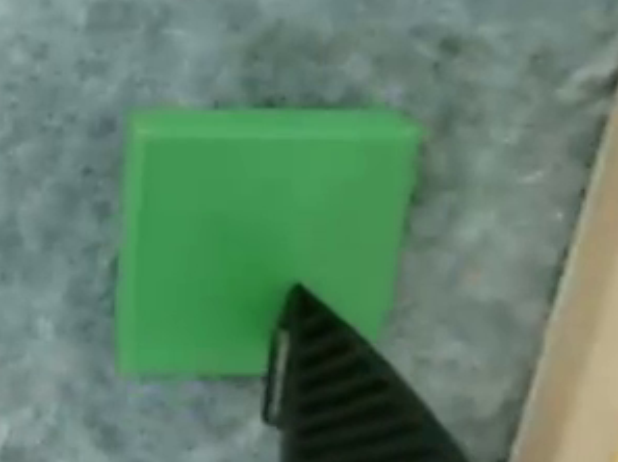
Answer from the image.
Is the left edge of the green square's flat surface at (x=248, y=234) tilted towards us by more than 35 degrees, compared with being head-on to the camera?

No.

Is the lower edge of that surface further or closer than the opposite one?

Further.

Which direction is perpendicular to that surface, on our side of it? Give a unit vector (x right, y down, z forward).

(0.31, 0.37, -0.88)

